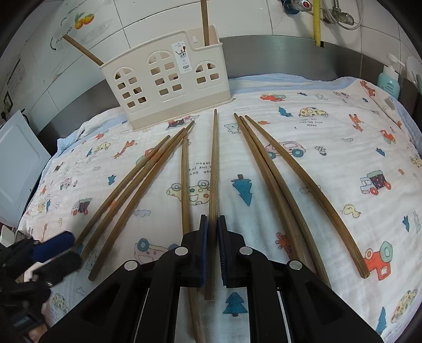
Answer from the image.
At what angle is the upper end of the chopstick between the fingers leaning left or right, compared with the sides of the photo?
2° right
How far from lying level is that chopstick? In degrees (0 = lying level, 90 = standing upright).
1°
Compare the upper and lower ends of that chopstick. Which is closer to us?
Lower
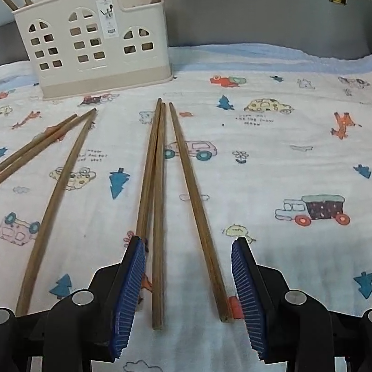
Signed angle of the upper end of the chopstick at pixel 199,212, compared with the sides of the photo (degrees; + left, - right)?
15
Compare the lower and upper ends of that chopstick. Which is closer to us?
Lower
